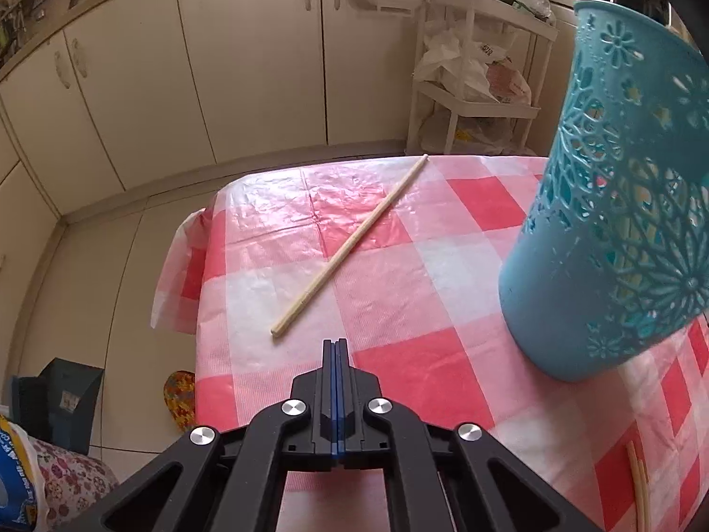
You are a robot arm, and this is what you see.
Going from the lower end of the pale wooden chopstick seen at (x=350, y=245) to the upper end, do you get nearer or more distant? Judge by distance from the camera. more distant
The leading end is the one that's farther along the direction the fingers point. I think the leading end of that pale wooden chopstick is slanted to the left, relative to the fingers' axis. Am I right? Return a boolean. false
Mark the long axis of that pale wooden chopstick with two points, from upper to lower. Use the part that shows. (x=427, y=155) and (x=272, y=335)
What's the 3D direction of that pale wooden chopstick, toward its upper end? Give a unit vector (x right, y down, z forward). [0.52, -0.66, 0.54]
